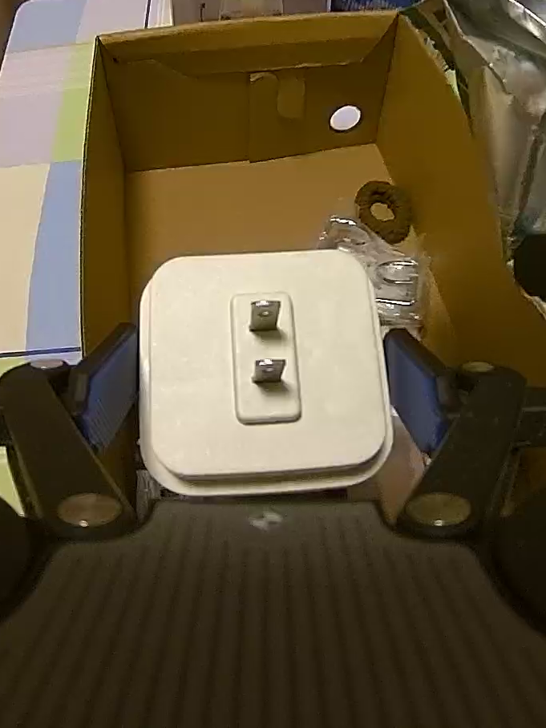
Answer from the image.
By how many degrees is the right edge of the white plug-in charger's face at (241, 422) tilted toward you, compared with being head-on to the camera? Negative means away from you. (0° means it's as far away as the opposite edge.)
0
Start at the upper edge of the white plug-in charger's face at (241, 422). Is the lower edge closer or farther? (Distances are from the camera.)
closer
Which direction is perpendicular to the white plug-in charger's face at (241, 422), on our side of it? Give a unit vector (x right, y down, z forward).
[0.04, -0.33, -0.94]
